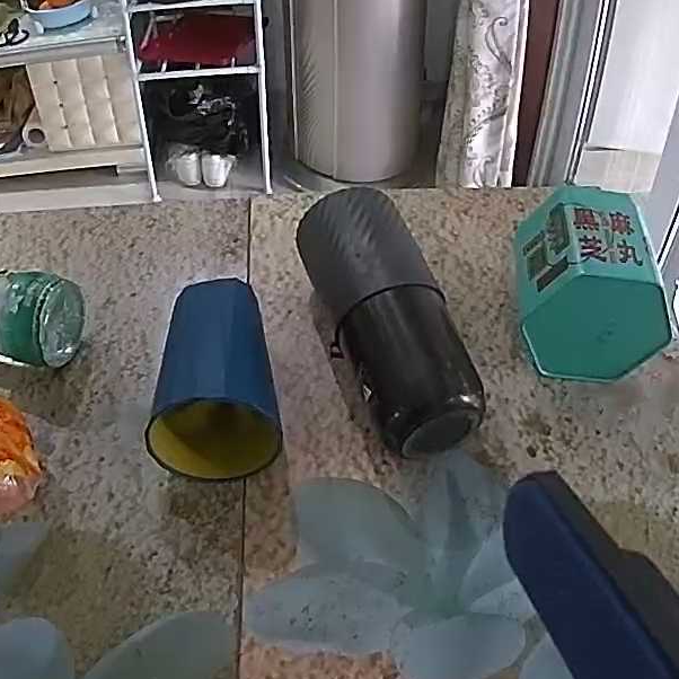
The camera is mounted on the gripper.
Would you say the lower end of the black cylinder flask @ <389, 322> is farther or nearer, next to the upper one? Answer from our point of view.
Nearer.
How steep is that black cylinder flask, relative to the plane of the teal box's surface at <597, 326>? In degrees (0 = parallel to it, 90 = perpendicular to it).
64°.
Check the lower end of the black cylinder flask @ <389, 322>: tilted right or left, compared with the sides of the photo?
Right.
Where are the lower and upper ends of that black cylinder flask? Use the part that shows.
<445, 451> and <330, 193>
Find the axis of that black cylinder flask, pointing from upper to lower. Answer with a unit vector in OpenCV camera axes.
(0.31, 0.80, -0.52)
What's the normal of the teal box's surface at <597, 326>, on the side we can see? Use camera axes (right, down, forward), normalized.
(-0.12, 0.74, -0.67)
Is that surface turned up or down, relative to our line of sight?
Down.
